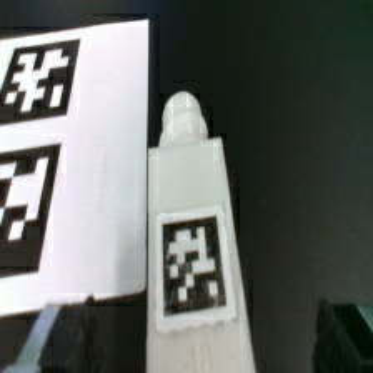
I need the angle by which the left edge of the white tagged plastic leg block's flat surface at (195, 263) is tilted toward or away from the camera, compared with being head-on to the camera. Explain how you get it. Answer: Normal (right, down, forward): [-0.03, -0.63, -0.77]
Result: 0 deg
